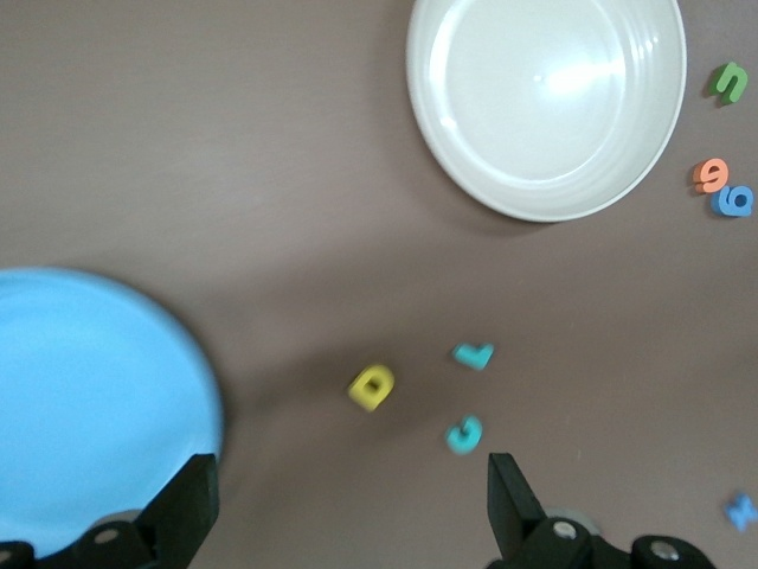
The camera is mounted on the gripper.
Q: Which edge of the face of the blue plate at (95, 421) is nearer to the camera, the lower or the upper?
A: Upper
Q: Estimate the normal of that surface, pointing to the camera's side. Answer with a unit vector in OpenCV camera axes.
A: (0.17, 0.11, -0.98)
